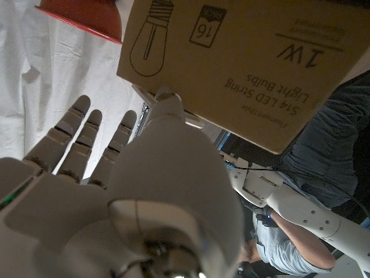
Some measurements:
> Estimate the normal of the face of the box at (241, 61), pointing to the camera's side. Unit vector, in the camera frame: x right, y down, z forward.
(-0.20, 0.23, -0.95)
